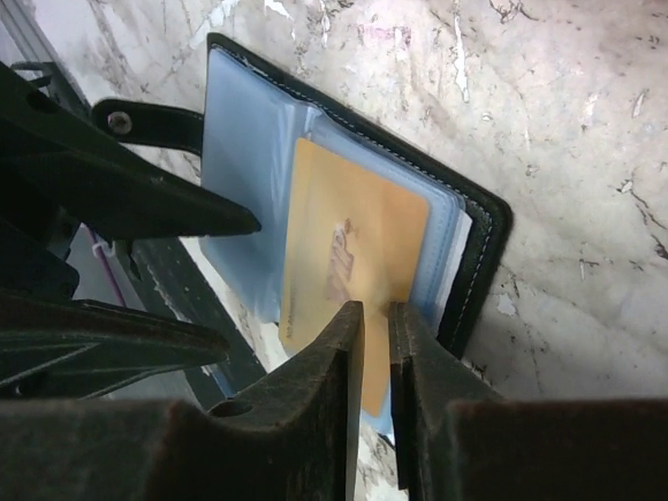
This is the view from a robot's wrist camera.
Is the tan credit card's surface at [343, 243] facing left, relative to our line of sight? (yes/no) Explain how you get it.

Normal (right, down, forward): [-0.75, 0.23, -0.62]
Result: Yes

